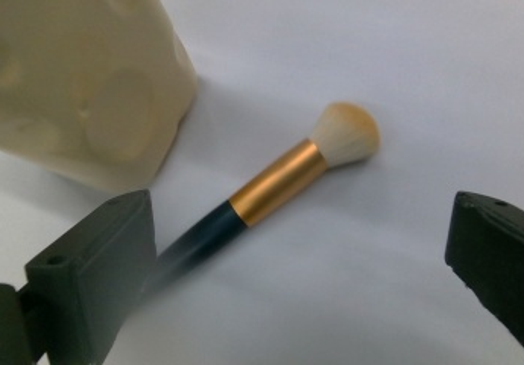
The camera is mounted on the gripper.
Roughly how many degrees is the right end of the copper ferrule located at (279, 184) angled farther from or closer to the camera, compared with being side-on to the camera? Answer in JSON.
{"direction": "closer", "degrees": 1}
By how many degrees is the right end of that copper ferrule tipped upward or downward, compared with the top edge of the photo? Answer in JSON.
{"direction": "up", "degrees": 38}
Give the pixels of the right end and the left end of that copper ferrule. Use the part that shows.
(320, 152) and (239, 215)
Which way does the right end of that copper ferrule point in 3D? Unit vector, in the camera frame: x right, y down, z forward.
[0.79, -0.61, -0.05]
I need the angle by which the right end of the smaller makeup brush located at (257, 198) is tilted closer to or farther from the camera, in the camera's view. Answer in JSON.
{"direction": "closer", "degrees": 5}
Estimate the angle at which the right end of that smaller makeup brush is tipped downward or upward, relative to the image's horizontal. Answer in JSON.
{"direction": "up", "degrees": 37}
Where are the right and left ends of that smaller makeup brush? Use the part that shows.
(369, 114) and (140, 286)
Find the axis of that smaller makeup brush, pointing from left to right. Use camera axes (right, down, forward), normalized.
[0.80, -0.60, -0.03]
